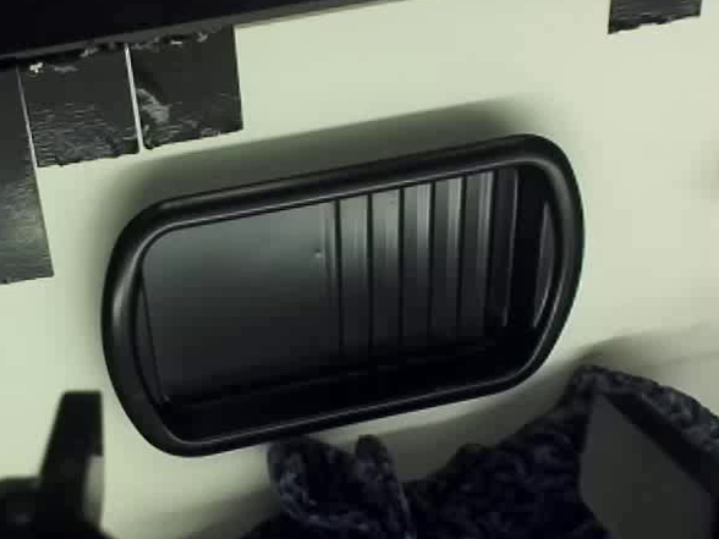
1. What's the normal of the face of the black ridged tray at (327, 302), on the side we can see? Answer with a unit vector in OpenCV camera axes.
[0.35, 0.44, -0.83]
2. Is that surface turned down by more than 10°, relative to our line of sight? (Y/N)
Y
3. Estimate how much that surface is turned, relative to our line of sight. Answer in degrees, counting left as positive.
-21
